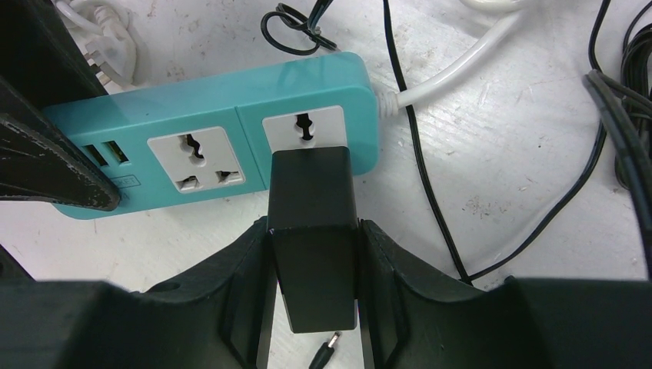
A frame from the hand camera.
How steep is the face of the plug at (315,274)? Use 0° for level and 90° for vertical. 36°
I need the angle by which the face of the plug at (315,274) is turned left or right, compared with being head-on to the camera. 1° right
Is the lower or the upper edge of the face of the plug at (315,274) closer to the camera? upper
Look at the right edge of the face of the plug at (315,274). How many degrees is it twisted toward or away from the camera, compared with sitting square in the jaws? 1° away
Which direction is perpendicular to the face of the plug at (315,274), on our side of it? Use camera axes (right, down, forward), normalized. x=0.04, y=0.56, z=-0.83
